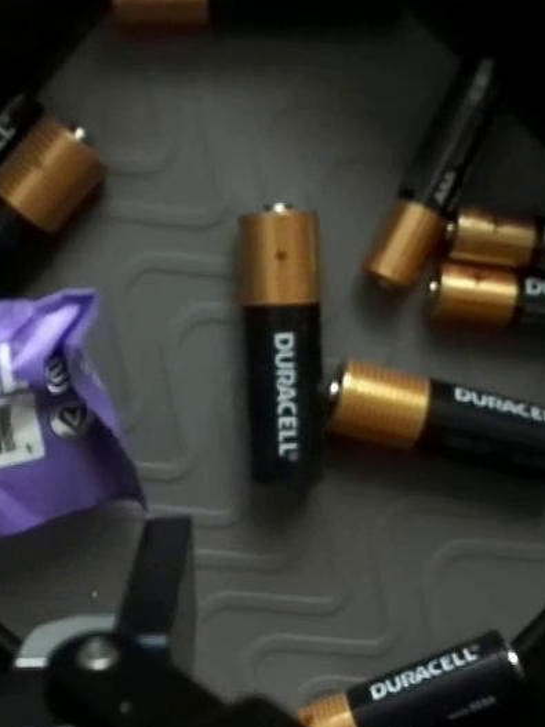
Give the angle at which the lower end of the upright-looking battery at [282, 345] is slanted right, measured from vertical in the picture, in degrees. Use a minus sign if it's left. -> 2
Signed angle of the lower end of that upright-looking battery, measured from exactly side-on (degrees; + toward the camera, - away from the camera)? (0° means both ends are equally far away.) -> -5
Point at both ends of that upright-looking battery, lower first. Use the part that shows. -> [287, 484] and [276, 203]
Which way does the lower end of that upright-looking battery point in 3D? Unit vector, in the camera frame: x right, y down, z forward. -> (0.04, 0.99, 0.11)
